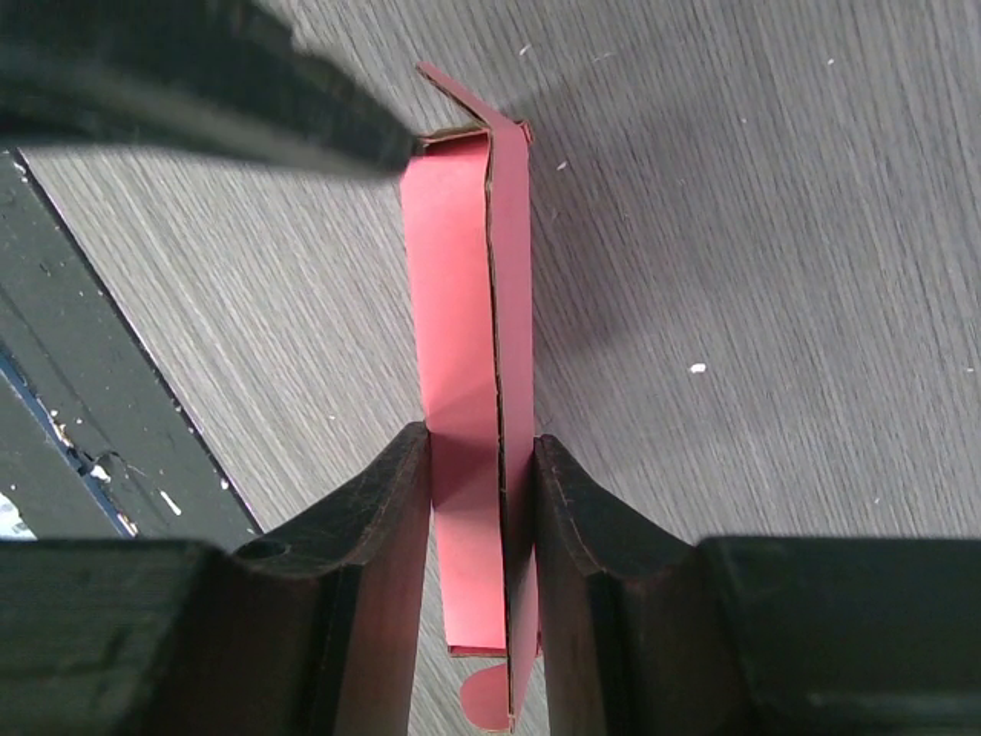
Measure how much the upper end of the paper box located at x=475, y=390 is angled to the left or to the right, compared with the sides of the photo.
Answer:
2° left
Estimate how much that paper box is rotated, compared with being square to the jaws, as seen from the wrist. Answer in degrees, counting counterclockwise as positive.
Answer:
3
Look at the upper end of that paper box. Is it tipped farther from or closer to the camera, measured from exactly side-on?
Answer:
closer
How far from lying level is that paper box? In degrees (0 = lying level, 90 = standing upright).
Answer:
2°
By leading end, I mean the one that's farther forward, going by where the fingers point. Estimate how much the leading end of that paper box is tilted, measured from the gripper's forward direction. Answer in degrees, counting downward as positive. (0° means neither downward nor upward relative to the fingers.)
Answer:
-60
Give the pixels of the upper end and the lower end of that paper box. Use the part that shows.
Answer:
x=462, y=63 and x=490, y=730
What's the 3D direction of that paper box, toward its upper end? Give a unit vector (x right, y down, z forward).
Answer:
(-0.03, -0.94, -0.34)
